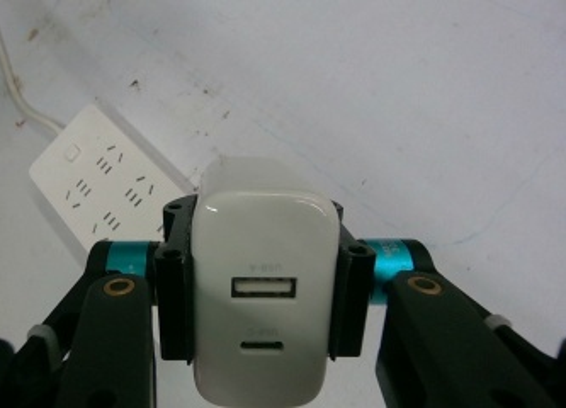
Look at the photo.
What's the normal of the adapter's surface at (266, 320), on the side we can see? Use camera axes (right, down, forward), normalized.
x=0.15, y=0.25, z=-0.96
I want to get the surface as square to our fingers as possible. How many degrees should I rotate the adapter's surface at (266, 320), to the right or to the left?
Turn it right by 2°.
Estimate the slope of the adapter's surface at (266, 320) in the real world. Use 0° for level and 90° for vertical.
34°.
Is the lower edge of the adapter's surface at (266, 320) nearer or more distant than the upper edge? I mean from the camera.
More distant.
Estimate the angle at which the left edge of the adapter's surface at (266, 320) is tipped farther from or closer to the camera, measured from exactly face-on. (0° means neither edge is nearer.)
Closer by 6°.
